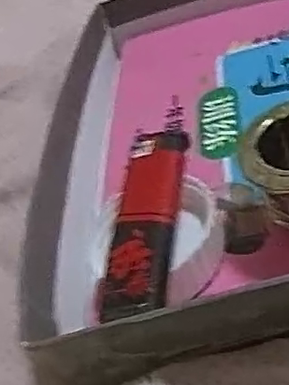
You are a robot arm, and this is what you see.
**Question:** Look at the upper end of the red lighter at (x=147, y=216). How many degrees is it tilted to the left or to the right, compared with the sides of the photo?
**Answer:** Right by 9 degrees.

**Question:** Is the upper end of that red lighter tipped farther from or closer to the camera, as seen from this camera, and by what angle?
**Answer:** Farther by 42 degrees.

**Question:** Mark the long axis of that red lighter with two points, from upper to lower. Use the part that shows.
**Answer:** (x=169, y=105) and (x=133, y=329)

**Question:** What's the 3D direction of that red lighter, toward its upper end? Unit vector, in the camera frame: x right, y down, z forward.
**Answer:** x=0.13, y=-0.72, z=0.68

